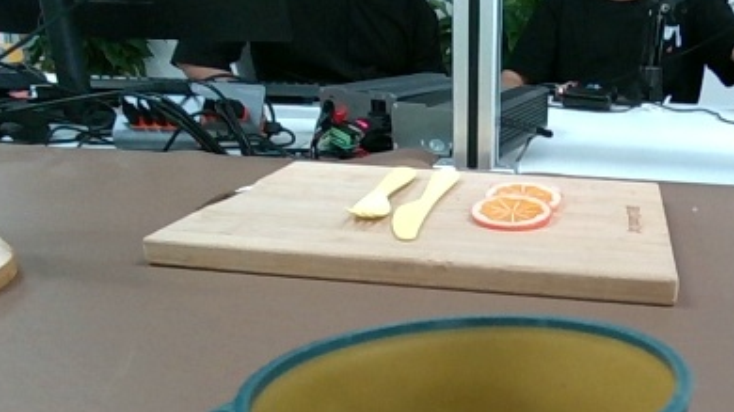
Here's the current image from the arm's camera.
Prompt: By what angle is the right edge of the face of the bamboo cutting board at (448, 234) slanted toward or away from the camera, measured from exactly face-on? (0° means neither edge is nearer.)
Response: Toward the camera by 1 deg

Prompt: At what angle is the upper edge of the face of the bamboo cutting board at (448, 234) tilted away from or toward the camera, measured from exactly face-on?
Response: Away from the camera by 72 deg

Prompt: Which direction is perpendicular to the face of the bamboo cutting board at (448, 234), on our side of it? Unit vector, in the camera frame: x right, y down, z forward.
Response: x=-0.04, y=-0.96, z=-0.27

